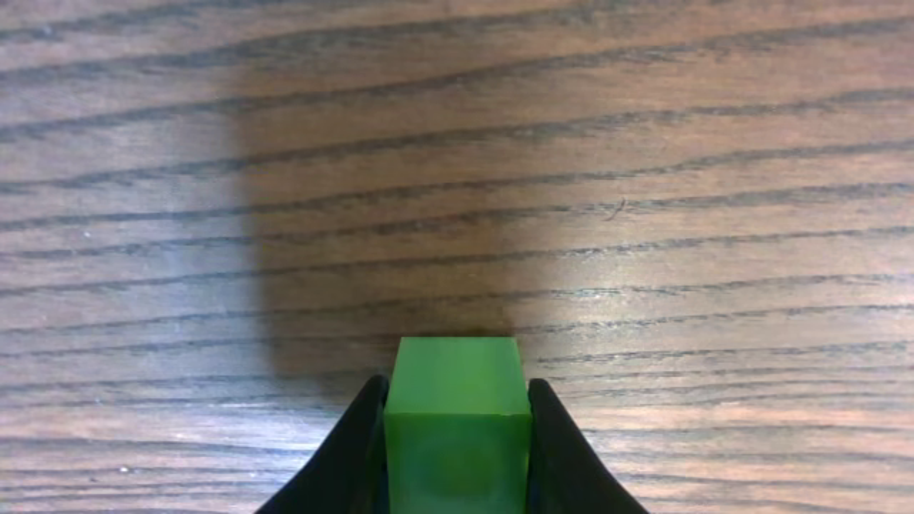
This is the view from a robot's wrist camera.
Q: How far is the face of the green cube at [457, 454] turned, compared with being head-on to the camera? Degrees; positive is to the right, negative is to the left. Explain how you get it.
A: Normal (right, down, forward): (0.00, 0.23, -0.97)
Result: 0
